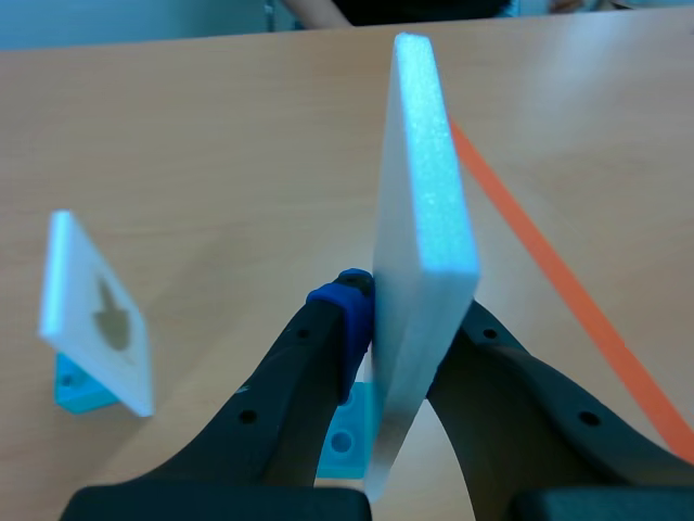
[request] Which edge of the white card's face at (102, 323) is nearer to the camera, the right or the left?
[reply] left
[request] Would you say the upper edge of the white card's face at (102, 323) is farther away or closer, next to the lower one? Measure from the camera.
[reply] farther away
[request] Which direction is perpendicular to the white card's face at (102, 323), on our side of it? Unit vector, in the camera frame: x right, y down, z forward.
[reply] [0.95, -0.22, 0.23]
